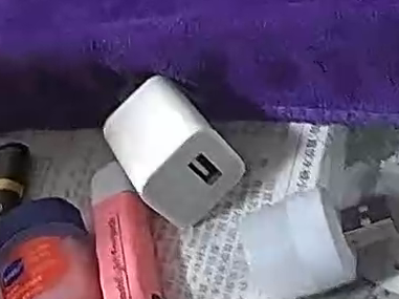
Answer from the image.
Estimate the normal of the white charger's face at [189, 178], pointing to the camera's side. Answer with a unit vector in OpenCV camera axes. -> x=0.42, y=0.54, z=-0.73
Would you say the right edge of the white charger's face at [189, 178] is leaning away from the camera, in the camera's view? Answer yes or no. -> yes
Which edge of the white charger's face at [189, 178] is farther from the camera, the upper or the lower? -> lower
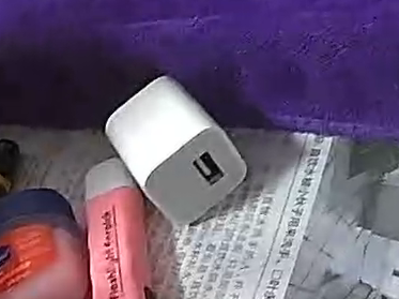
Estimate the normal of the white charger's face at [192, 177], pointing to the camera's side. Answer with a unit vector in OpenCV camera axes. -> x=0.42, y=0.53, z=-0.73
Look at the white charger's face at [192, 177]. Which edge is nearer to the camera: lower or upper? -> upper
